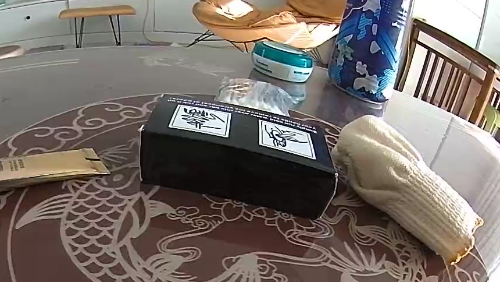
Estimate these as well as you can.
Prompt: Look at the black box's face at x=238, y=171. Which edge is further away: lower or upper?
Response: the lower edge

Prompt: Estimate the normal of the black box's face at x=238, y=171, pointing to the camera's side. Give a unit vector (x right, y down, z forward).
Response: (-0.03, 0.44, -0.90)

